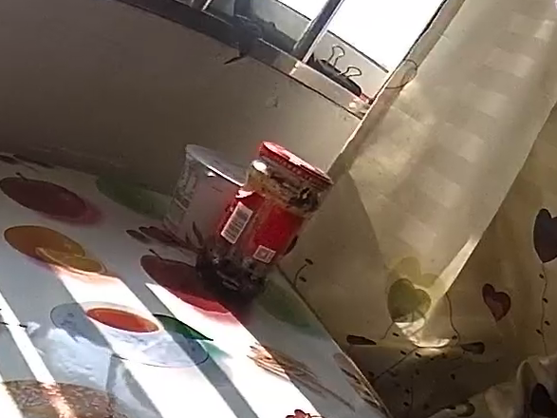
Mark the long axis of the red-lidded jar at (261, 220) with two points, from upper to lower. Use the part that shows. (300, 156) and (223, 286)
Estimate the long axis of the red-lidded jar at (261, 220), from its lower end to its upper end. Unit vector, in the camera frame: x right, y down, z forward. (0.50, -0.85, -0.18)
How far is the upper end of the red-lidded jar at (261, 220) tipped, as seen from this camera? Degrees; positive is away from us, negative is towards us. -12
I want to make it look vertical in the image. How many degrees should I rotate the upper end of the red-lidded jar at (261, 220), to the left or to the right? turn it to the left by 30°
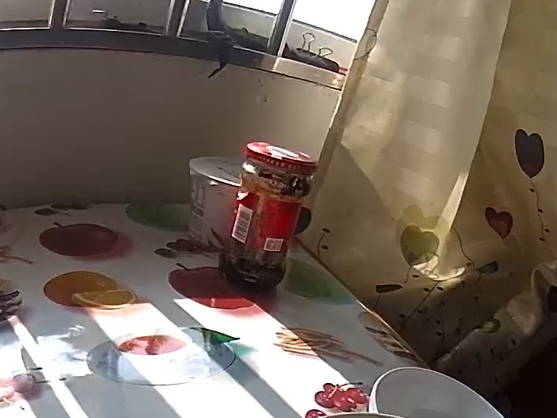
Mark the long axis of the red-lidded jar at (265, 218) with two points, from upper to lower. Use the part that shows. (285, 147) and (246, 290)
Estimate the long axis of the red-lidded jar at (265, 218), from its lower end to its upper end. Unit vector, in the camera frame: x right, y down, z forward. (0.26, -0.92, -0.30)
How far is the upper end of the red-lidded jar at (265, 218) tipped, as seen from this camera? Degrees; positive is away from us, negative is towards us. -19
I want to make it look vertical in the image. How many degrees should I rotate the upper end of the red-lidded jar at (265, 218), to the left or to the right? turn it to the left by 16°
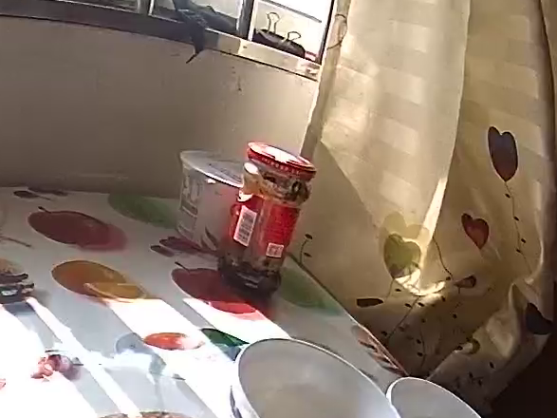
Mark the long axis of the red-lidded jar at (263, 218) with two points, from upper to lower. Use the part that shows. (284, 148) and (241, 287)
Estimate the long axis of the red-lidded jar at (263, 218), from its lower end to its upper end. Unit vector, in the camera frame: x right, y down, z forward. (0.33, -0.90, -0.27)
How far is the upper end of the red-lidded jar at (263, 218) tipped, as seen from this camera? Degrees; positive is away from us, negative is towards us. -17
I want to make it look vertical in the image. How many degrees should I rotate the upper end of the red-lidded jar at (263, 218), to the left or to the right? turn it to the left by 17°
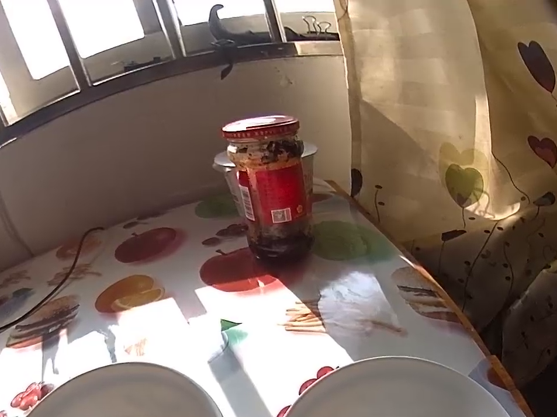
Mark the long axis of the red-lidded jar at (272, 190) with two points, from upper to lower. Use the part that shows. (256, 117) and (286, 264)
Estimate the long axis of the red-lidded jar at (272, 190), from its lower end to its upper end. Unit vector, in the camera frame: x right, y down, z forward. (-0.15, -0.92, -0.37)
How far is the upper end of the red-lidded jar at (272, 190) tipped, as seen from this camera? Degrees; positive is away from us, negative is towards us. -19
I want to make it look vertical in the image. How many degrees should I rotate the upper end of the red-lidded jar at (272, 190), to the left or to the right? turn it to the right by 12°
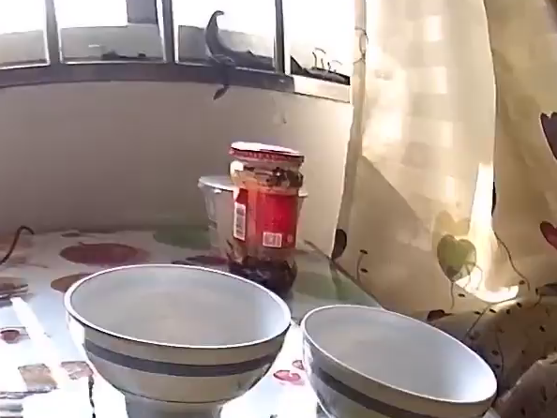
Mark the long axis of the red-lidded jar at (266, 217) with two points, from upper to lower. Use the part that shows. (265, 143) and (263, 291)
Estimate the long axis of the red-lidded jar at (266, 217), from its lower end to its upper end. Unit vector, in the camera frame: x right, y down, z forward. (0.07, -0.99, -0.14)
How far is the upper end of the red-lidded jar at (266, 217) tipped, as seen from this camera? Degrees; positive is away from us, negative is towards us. -9
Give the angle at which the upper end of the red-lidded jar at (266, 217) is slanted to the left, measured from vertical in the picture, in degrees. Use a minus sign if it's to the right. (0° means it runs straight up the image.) -1
